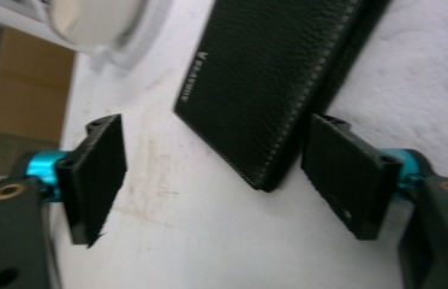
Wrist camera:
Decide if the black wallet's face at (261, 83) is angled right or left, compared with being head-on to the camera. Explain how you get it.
Normal (right, down, forward): (-0.74, -0.15, -0.66)
Result: Left.

